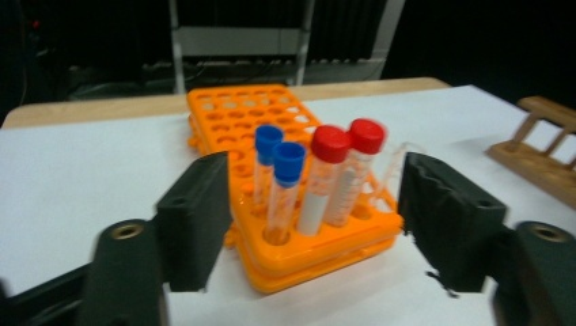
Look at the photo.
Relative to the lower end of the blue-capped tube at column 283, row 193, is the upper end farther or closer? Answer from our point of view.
Closer
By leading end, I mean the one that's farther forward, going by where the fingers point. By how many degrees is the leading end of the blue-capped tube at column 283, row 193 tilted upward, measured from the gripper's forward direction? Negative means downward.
-64
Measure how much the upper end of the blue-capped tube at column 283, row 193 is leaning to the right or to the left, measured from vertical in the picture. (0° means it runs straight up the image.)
To the right by 9 degrees
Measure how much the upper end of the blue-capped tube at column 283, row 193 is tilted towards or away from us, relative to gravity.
Towards us by 6 degrees
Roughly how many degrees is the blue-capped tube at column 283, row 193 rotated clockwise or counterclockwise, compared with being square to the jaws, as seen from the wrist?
Clockwise by 7 degrees
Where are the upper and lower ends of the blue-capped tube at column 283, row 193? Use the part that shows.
column 291, row 142 and column 275, row 245
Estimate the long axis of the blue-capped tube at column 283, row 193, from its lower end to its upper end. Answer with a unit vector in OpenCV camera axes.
x=0.12, y=-0.72, z=-0.68
